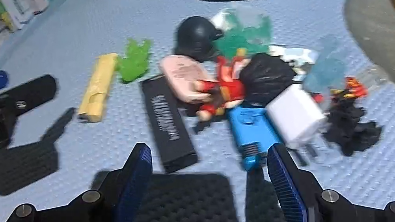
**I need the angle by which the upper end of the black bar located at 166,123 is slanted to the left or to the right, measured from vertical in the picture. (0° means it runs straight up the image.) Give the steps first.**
Ends: upper 151,76; lower 182,169
Result: Left by 19°

